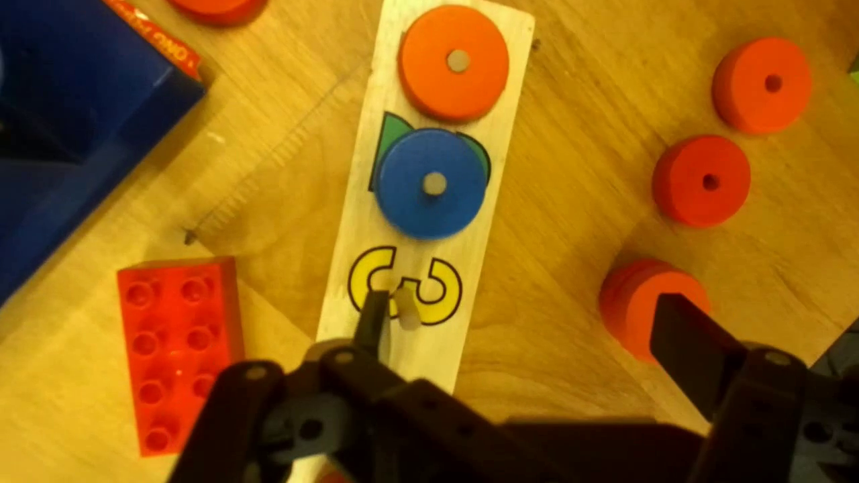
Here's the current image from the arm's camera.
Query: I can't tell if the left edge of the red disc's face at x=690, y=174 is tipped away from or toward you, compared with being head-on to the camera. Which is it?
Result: Toward me
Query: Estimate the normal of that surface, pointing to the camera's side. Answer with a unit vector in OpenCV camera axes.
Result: (0.13, 0.09, -0.99)
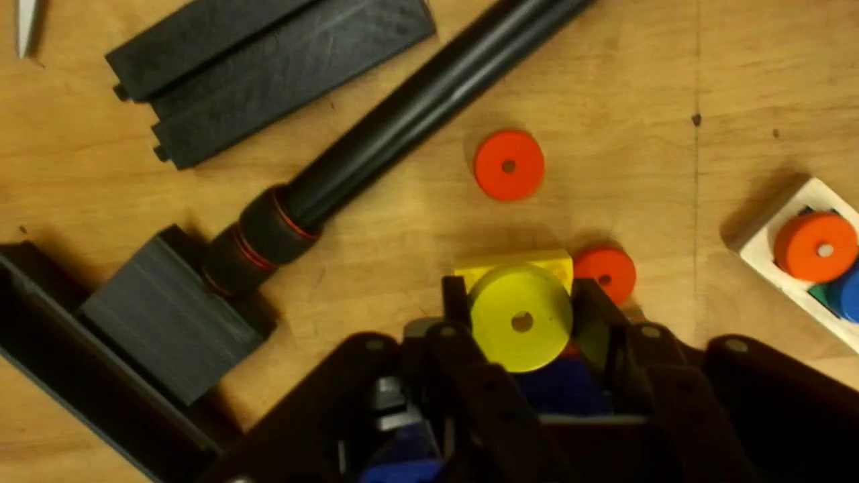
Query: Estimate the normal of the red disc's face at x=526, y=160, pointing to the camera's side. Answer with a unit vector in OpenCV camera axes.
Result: (-0.03, 0.30, -0.95)
